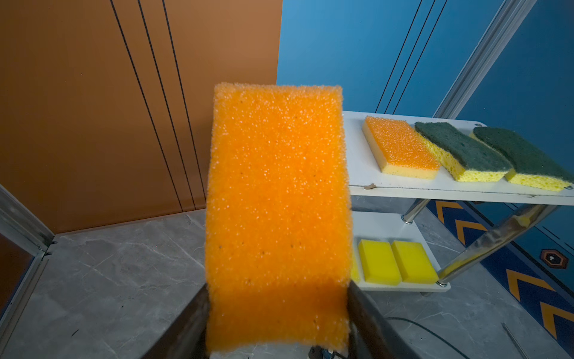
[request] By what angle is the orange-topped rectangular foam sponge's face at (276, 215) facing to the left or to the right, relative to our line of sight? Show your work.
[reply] Normal (right, down, forward): [0.08, -0.23, -0.97]
Result: 2 degrees right
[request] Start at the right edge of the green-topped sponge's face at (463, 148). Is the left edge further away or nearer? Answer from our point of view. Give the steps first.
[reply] Normal (right, down, forward): [0.08, -0.72, -0.68]
Result: nearer
